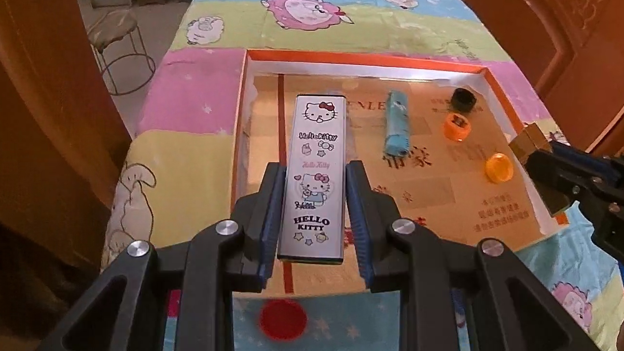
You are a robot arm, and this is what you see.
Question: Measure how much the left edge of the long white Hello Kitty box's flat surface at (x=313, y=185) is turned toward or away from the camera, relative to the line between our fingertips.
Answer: 0°.

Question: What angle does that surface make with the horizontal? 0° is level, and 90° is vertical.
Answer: 11°.

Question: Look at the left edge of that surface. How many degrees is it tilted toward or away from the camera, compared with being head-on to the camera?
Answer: 0°.

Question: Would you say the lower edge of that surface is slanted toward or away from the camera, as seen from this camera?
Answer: Toward.

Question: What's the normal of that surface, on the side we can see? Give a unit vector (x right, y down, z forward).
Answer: x=0.00, y=-0.39, z=-0.92

